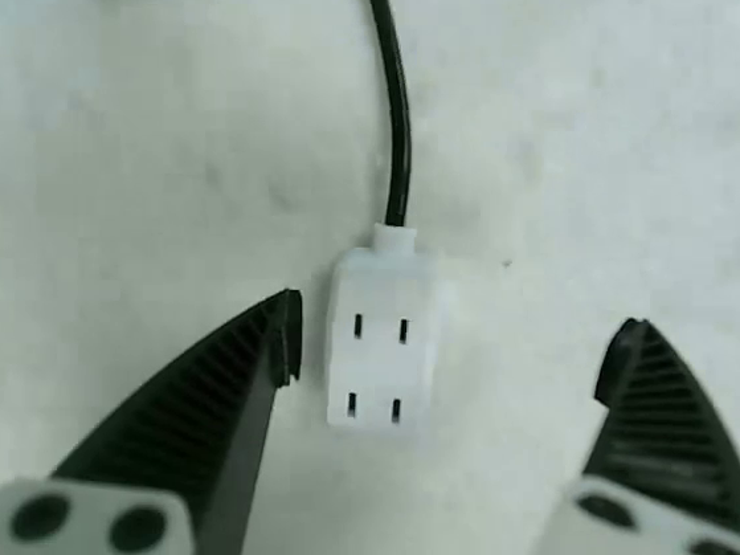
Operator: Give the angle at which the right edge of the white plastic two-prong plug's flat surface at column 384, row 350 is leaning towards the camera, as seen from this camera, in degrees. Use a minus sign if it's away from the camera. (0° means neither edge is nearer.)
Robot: 9
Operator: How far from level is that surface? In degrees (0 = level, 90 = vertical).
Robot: 2 degrees
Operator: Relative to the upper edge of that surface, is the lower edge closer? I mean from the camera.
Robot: no
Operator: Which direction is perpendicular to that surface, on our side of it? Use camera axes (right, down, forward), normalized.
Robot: x=-0.18, y=0.20, z=-0.96
